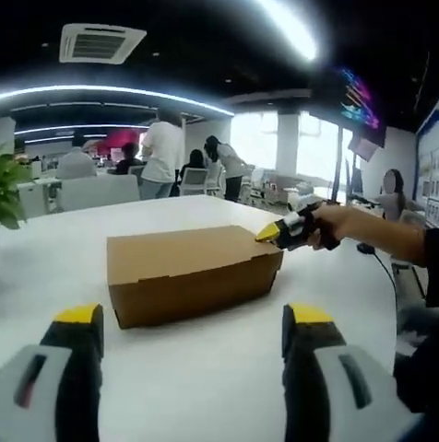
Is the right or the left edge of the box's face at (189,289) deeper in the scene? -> the right edge
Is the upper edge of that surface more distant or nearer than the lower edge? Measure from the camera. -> nearer
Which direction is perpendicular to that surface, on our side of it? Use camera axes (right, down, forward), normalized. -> x=0.49, y=0.35, z=-0.79
